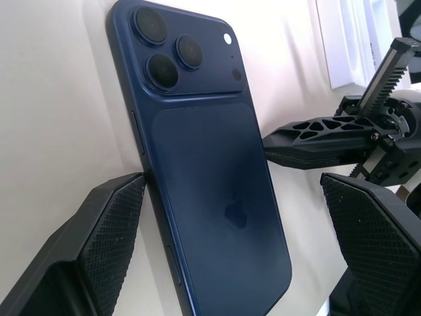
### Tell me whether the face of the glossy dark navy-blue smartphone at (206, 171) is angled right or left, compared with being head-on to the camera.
Right.

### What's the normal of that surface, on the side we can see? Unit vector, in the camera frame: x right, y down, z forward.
x=0.68, y=-0.10, z=-0.73

